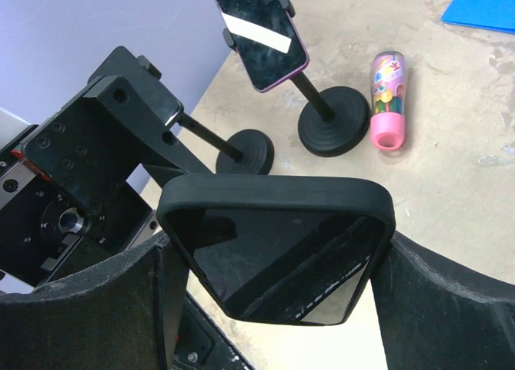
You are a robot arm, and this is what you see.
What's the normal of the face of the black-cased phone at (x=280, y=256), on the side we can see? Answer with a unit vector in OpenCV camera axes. (-0.09, 0.78, -0.62)
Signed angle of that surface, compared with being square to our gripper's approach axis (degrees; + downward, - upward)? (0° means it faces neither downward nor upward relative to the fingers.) 1
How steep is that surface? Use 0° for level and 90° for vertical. 76°
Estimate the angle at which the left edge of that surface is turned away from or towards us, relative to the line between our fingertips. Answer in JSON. {"direction": "away", "degrees": 2}
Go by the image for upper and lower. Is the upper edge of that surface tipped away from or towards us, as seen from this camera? towards
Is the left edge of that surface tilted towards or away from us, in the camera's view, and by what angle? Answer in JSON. {"direction": "away", "degrees": 6}
